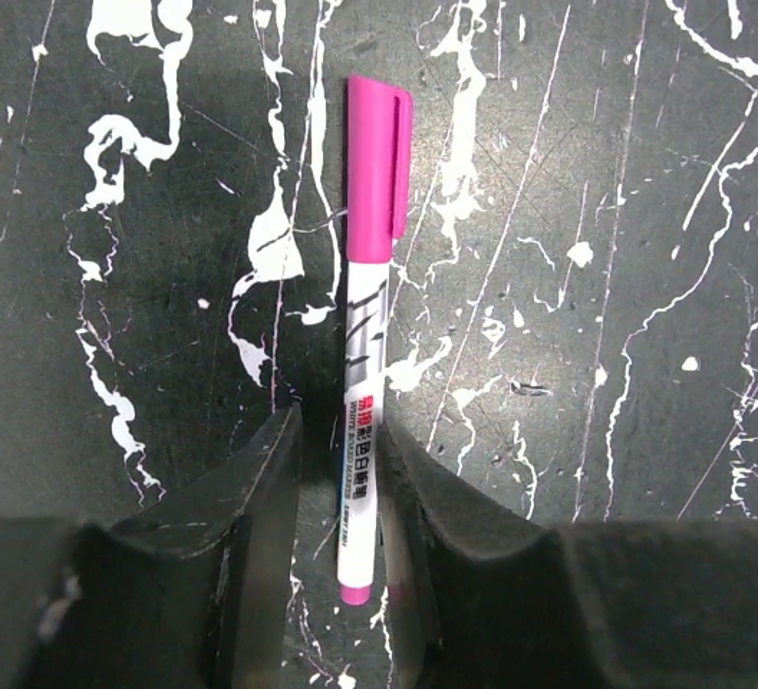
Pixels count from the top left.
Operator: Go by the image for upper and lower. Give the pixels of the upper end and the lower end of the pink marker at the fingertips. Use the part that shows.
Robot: column 382, row 77 and column 351, row 604
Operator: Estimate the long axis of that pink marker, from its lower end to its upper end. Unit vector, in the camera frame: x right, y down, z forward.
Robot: (0.06, -0.96, -0.27)
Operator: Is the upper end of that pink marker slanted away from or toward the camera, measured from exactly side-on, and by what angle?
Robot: 19 deg toward
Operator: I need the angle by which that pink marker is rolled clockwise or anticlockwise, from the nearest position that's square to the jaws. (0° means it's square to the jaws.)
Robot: 3 deg clockwise
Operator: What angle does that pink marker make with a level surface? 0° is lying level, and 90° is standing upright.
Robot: 1 deg
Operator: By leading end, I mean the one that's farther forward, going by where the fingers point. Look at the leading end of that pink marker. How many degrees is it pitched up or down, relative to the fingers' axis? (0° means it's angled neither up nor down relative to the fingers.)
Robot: 56 deg up
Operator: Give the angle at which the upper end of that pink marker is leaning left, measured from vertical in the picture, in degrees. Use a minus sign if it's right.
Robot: -3
